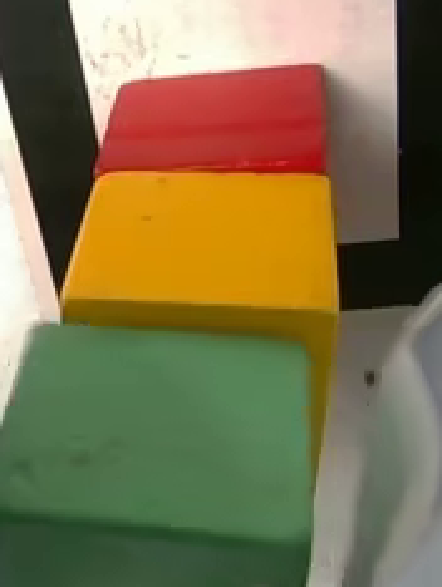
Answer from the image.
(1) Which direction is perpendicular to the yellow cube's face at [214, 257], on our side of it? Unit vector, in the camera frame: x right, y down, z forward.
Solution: [-0.01, -0.82, -0.57]
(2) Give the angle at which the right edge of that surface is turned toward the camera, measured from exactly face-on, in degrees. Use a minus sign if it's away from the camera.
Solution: 2
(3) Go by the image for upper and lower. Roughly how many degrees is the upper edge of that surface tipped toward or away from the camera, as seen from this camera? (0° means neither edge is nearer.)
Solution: 57° away from the camera.
